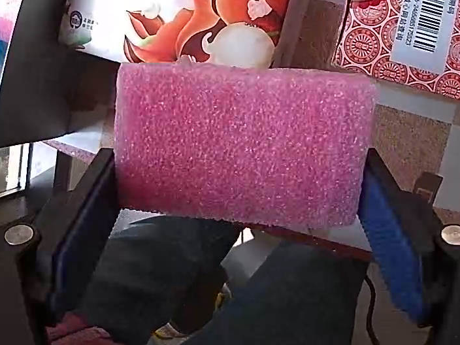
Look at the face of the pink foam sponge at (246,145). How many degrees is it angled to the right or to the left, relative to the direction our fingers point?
to the left by 4°
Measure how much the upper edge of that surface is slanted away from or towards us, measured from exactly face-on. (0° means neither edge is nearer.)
towards us by 14°
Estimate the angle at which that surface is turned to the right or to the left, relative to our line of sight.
to the left by 3°
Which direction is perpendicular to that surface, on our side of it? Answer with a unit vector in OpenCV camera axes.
x=-0.09, y=0.30, z=-0.95
